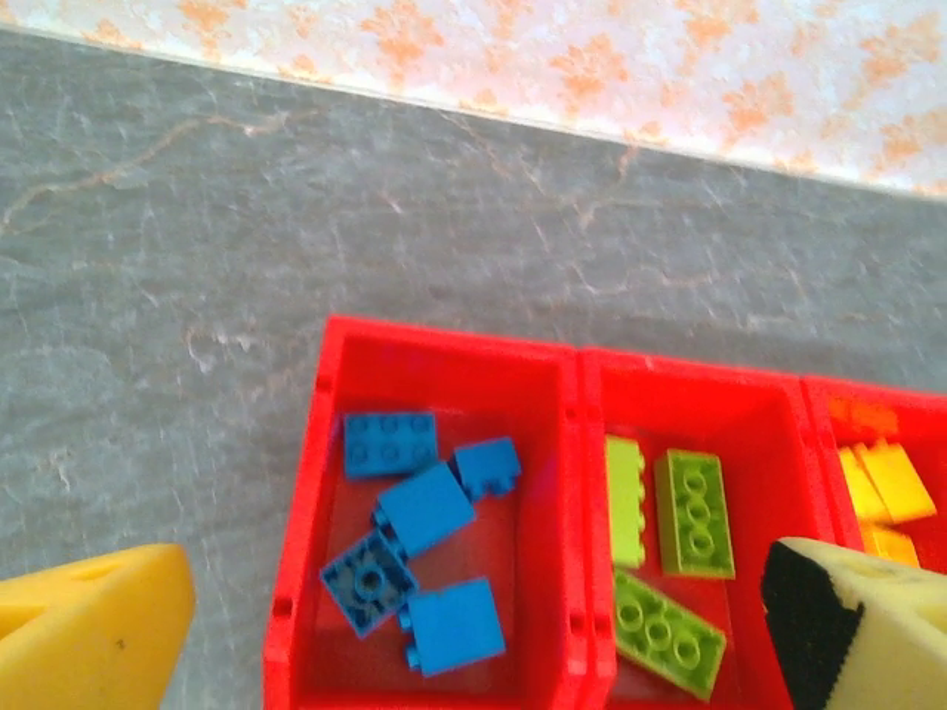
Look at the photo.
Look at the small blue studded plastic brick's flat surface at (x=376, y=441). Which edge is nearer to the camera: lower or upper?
lower

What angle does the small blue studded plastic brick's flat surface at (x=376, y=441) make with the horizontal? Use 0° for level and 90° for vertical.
2°

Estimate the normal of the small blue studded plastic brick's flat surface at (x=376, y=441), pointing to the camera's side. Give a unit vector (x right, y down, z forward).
(0.21, -0.46, -0.86)

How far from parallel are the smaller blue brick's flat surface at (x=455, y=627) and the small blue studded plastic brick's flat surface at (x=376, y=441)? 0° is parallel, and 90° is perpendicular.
4°

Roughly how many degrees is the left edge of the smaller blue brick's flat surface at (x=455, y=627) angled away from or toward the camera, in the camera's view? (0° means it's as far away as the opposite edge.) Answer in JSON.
{"direction": "toward", "degrees": 8}

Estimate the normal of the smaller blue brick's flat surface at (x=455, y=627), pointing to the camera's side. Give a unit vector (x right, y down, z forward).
(0.17, -0.41, -0.89)

